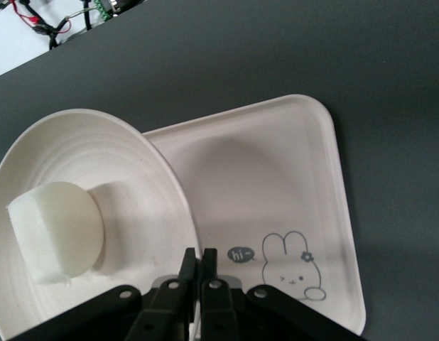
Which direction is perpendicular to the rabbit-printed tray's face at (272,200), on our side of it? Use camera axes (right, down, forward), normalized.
x=-0.37, y=-0.02, z=-0.93
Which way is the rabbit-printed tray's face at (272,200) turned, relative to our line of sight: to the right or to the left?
left
